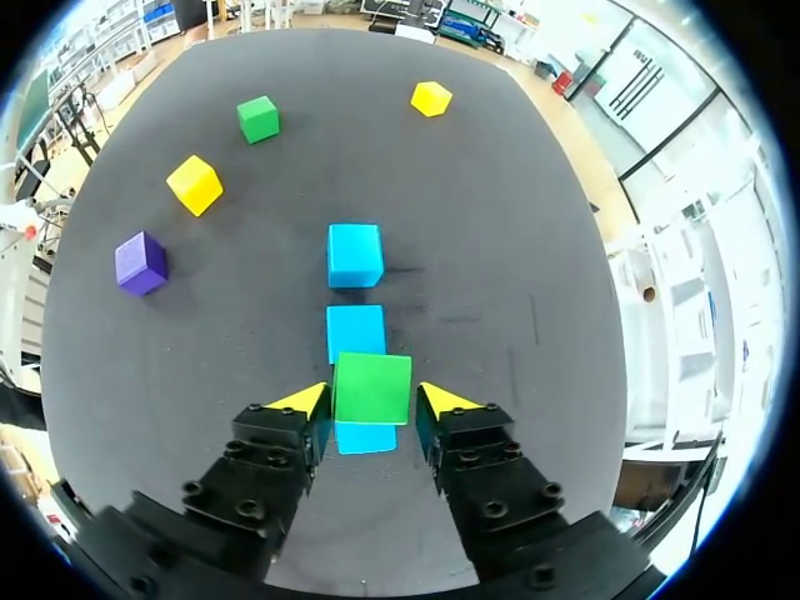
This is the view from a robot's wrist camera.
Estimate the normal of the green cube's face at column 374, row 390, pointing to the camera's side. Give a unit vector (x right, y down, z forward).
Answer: (0.23, -0.26, -0.94)
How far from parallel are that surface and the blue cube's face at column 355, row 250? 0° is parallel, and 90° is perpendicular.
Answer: 4°
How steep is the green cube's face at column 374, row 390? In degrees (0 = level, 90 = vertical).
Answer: 2°
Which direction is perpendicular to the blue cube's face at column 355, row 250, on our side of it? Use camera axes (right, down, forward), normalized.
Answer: (0.28, -0.21, -0.94)
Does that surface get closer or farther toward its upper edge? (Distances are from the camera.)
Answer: farther
